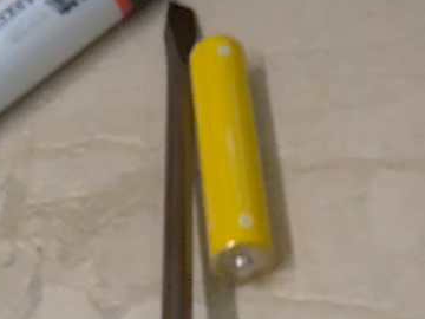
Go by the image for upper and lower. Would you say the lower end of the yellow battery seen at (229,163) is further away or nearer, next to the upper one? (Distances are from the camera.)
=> nearer
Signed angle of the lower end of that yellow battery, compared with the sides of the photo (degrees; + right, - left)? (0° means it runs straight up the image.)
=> 6
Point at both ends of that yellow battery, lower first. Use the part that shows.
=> (242,281) and (215,35)
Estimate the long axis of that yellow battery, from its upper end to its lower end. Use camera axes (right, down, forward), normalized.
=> [0.09, 0.75, -0.66]
